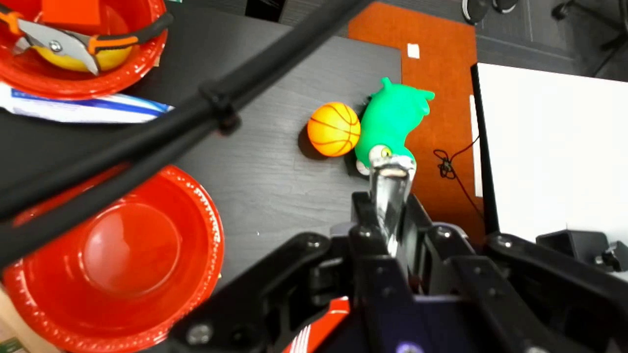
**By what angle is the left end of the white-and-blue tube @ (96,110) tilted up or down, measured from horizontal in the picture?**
Up by 1°

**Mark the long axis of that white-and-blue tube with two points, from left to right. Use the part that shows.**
(0,108) and (173,112)

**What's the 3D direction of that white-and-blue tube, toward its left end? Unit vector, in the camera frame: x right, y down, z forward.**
[-0.98, 0.02, -0.21]

